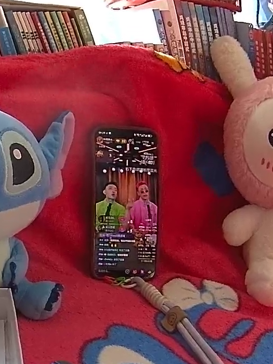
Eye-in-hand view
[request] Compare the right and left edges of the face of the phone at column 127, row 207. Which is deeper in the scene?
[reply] The right edge
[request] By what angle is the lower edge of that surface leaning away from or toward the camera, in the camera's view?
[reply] 0 degrees
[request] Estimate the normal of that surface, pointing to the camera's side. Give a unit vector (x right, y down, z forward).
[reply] x=0.26, y=-0.06, z=-0.96
